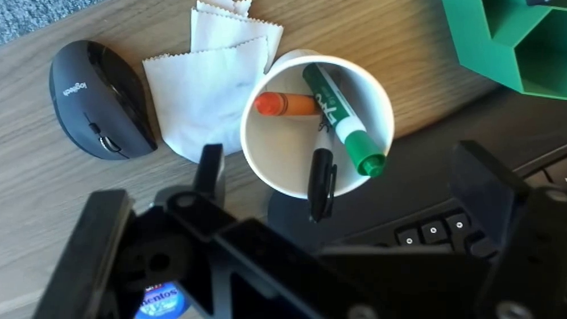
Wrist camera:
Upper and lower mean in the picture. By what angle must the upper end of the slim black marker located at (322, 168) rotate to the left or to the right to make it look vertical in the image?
turn it 3 degrees to the left
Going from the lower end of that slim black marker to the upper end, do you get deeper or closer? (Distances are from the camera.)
deeper
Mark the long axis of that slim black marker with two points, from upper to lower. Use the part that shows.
(325, 115) and (320, 222)
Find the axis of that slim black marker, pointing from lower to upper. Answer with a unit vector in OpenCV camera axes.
[0.10, -0.82, 0.57]
